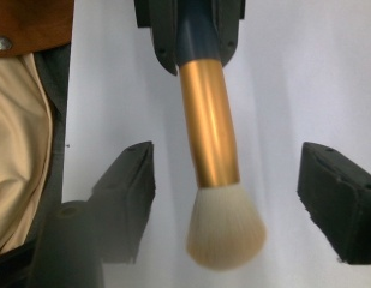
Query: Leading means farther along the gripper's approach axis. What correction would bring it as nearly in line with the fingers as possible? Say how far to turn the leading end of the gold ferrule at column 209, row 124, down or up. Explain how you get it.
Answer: Ends: upper column 199, row 59; lower column 218, row 186
Axis, lower to upper (right, down, forward): [-0.14, -0.98, 0.11]
Fingers: [0.06, -0.30, 0.95]
Result: Turn it down by 67 degrees.
